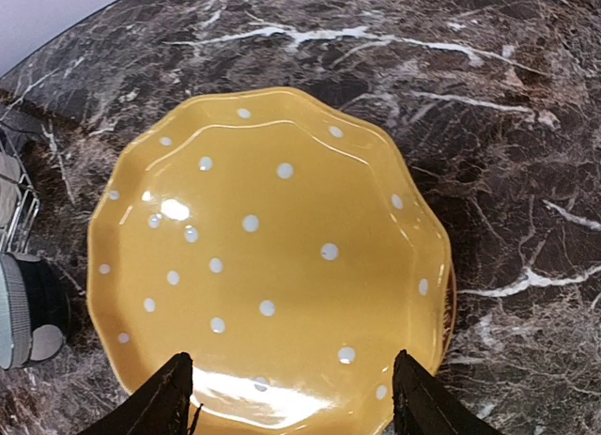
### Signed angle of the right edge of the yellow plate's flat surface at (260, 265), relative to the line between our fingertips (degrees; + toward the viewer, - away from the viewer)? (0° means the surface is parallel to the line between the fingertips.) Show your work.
Normal (right, down, forward): x=-0.19, y=0.00, z=-0.98
Line between the fingertips: x=1.00, y=-0.01, z=0.02
Result: 12

